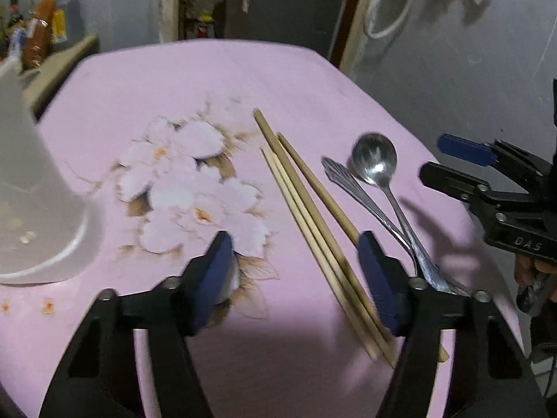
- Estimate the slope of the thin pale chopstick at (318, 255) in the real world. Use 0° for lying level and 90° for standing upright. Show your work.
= Ends: lower (376, 359); upper (262, 147)
Axis, upper to lower (right, down, forward): (0.37, 0.78, -0.50)
Up: (0.13, -0.55, -0.82)
Result: 1°.
